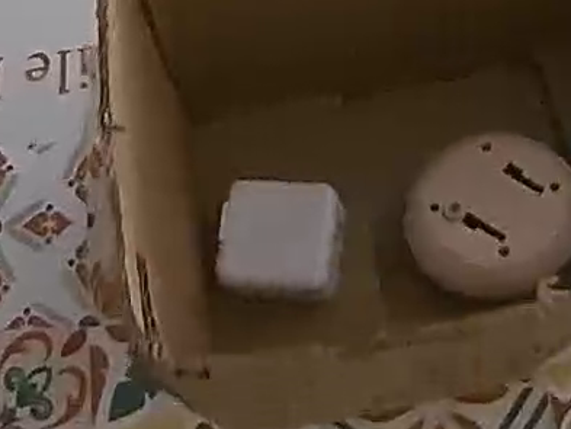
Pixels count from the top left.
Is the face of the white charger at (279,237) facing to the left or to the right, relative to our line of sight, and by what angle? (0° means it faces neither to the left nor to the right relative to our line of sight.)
8° left
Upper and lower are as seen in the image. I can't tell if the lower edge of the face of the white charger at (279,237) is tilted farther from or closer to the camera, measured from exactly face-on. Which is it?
closer
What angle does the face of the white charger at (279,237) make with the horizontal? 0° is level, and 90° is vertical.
5°
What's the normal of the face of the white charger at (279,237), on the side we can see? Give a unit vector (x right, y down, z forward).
(-0.13, -0.27, -0.95)
